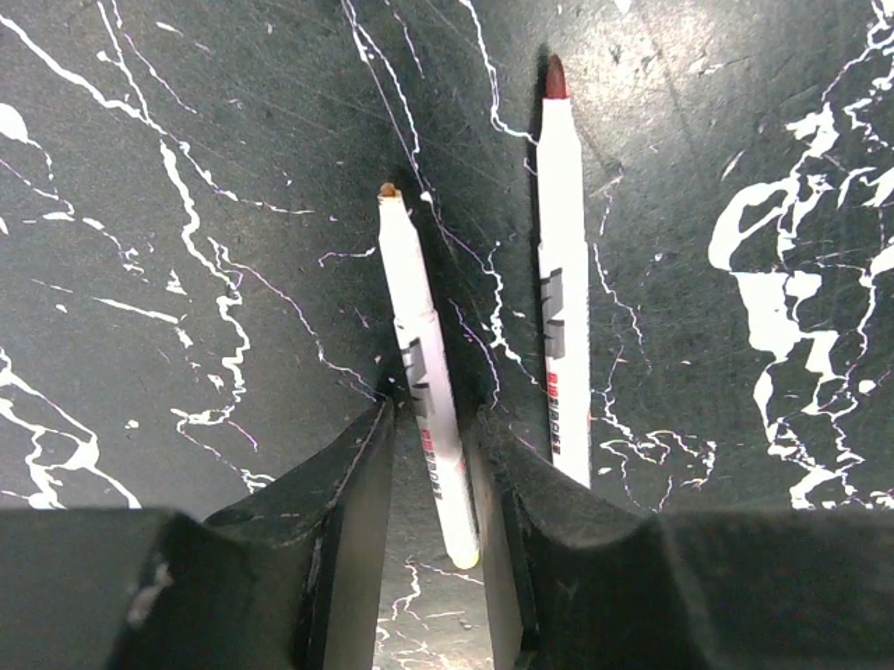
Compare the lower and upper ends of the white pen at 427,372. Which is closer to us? Upper
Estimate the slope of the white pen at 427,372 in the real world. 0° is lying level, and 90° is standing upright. 4°
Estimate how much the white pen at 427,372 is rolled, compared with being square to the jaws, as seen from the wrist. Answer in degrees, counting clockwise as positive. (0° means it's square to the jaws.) -9
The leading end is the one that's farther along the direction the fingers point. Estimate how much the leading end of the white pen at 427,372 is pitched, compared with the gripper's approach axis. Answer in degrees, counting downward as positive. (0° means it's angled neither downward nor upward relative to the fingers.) -74
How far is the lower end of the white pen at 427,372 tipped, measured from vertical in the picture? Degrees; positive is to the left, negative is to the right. -12
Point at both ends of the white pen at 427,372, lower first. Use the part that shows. 467,568 and 388,183
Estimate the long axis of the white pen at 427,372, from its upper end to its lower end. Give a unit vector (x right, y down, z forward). x=0.14, y=0.83, z=0.55
